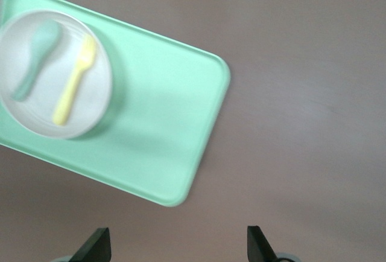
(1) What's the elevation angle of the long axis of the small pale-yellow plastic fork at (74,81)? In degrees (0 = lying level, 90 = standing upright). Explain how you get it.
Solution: Ends: lower (55,124); upper (94,37)
Axis, upper to lower (right, down, forward): (-0.51, 0.84, 0.18)
Up: (-0.09, 0.13, -0.99)
Result: 1 deg
